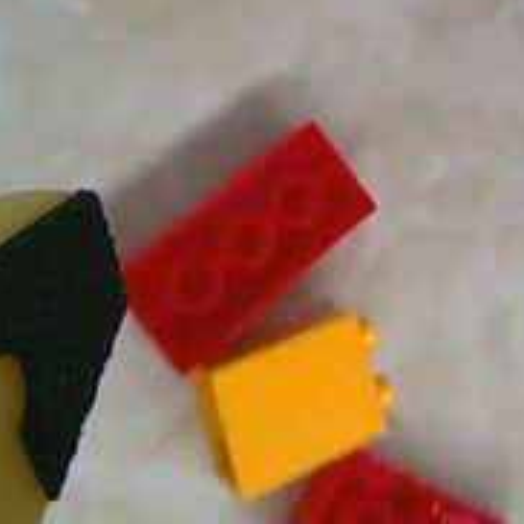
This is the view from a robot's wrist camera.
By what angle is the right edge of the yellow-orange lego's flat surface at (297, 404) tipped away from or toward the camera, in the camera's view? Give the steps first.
Normal (right, down, forward): x=0.22, y=0.02, z=-0.97
Result: away by 15°
